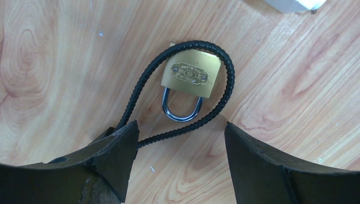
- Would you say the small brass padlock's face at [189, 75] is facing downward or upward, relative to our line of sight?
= Down.
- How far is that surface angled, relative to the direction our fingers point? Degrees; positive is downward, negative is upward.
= -27
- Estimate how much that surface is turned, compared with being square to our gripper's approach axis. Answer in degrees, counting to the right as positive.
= -1
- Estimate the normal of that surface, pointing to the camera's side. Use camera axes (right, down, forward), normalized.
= [-0.03, 0.40, -0.92]
